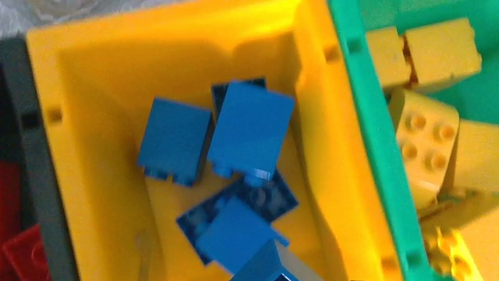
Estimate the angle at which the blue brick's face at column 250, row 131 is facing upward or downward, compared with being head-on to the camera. Up by 12°
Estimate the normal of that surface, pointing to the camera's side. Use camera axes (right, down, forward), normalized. x=0.03, y=-0.18, z=-0.98
